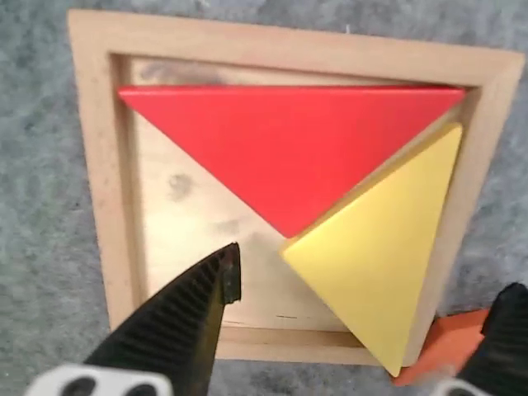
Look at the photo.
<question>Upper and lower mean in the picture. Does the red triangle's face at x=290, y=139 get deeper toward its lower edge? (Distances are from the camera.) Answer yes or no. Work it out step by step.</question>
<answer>Normal (right, down, forward): x=0.03, y=0.47, z=-0.88
Result: Yes</answer>
